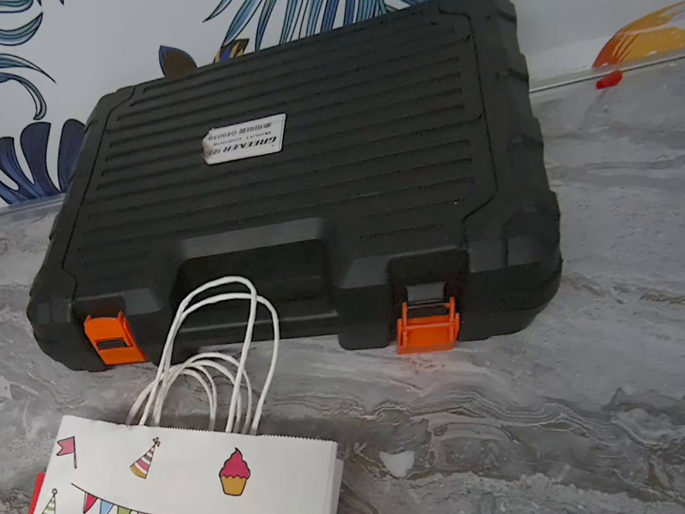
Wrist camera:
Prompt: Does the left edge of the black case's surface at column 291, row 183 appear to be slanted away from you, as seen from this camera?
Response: Yes.

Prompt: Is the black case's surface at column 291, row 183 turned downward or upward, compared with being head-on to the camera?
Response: Up.

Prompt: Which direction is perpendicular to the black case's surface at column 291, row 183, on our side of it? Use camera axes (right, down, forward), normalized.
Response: (-0.10, -0.72, -0.68)

